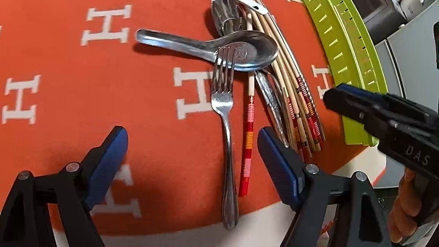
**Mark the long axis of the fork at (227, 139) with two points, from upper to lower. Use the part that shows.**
(218, 47) and (230, 230)

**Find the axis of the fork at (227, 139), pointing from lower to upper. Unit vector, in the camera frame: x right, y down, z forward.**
[-0.08, -0.99, 0.07]

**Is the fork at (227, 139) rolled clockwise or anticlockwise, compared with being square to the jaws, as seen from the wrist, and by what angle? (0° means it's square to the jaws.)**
4 degrees anticlockwise.

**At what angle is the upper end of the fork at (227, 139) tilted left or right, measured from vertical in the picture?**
4 degrees left.

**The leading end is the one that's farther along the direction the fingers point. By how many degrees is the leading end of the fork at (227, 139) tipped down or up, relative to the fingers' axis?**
56 degrees up.

